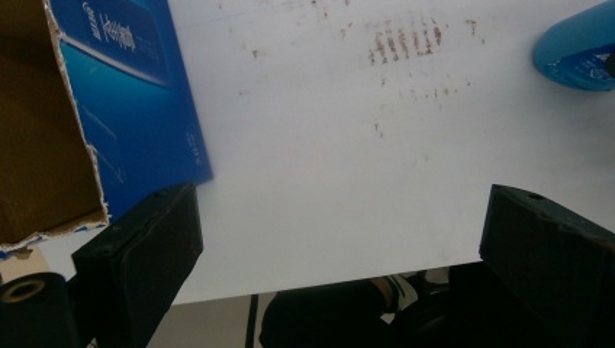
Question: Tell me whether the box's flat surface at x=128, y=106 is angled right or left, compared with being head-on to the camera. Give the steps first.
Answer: Normal (right, down, forward): (0.98, -0.19, -0.10)
Result: Right.

